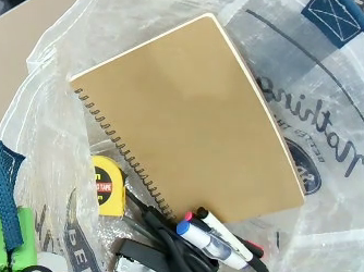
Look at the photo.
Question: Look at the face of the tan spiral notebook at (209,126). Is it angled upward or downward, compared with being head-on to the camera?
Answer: downward

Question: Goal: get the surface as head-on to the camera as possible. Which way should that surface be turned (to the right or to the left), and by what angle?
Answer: turn it 6° to the right

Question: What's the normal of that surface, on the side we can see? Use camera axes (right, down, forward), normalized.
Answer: (-0.14, 0.60, -0.79)

